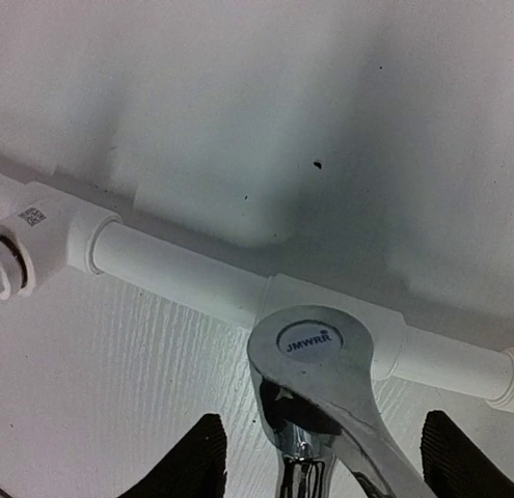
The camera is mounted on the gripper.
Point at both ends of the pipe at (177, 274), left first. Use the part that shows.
(96, 240) and (259, 305)

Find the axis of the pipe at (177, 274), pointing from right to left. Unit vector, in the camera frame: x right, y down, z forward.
(-0.93, -0.33, 0.15)

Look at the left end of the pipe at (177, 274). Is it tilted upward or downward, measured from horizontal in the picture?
upward

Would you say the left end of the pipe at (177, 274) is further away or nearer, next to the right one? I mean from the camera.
further away

